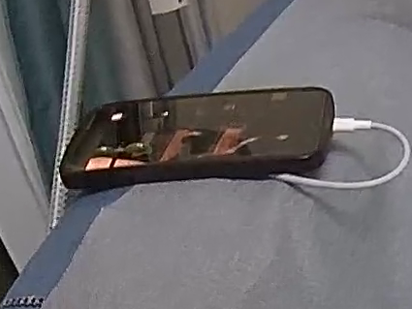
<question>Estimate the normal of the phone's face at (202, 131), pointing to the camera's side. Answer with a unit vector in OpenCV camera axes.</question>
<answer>x=-0.18, y=-0.82, z=-0.55</answer>
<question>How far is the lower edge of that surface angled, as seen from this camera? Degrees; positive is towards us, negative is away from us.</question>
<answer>58</answer>
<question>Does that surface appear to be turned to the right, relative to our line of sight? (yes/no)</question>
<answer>no</answer>
